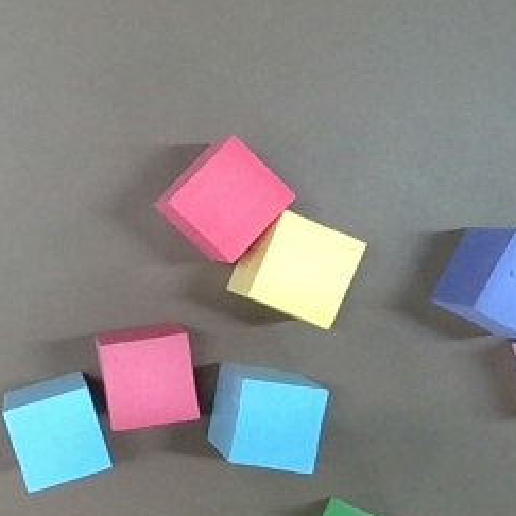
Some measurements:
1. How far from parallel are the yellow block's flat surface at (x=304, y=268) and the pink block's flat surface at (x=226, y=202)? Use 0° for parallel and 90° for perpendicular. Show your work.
Normal (right, down, forward): x=0.29, y=0.05, z=-0.96
Other normal: x=0.28, y=0.06, z=-0.96
Result: 1 degree
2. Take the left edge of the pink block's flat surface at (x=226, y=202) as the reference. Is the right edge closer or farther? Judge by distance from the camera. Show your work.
Normal (right, down, forward): x=0.28, y=0.06, z=-0.96
Result: farther
